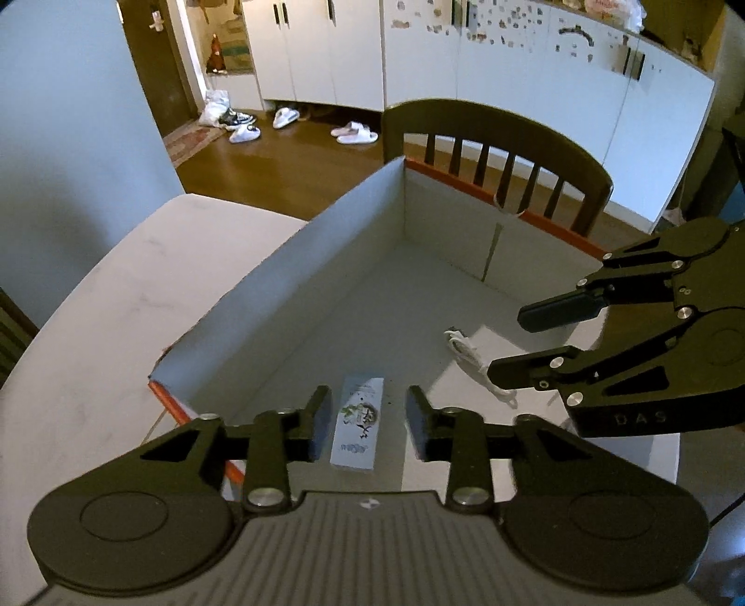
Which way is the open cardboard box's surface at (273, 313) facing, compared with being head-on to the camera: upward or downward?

Downward.

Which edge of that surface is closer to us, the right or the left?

The left edge.

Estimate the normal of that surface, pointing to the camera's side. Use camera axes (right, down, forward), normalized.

[0.80, 0.43, -0.42]

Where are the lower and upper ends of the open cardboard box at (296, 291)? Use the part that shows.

(185, 413) and (416, 175)

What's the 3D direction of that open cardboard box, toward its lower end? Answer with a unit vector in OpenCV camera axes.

[-0.60, 0.70, -0.40]

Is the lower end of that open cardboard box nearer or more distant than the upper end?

Nearer.

